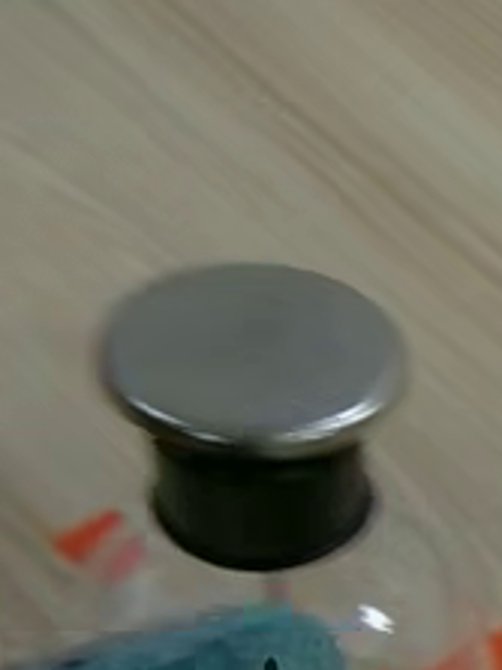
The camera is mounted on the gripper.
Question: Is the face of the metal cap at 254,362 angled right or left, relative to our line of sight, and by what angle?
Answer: left by 7°

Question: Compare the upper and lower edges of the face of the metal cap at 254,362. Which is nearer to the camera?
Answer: lower

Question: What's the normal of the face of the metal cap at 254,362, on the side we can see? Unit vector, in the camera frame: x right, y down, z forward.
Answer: (-0.07, -0.76, -0.65)

